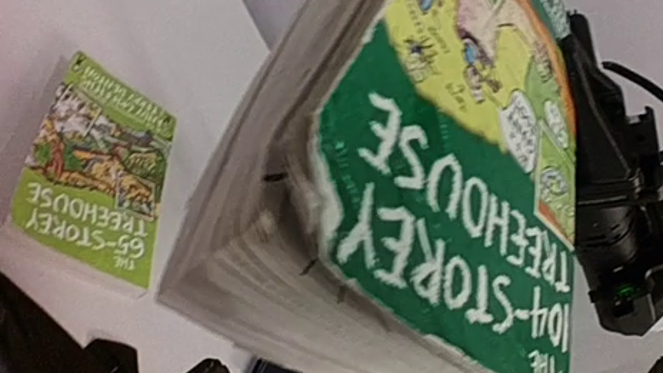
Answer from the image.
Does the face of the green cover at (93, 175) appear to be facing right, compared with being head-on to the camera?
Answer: Yes
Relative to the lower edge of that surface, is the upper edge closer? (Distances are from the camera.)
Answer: No
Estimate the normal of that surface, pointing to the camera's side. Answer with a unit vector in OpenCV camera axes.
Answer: (0.73, -0.46, -0.50)
